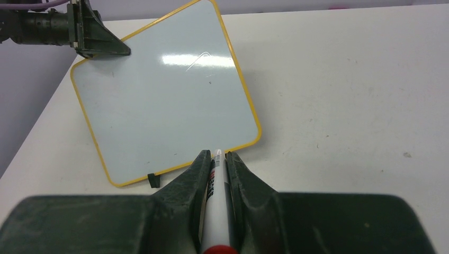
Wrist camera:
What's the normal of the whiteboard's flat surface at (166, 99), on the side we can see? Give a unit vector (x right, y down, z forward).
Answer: x=-0.12, y=0.07, z=-0.99
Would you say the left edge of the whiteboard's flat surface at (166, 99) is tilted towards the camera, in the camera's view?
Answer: No.
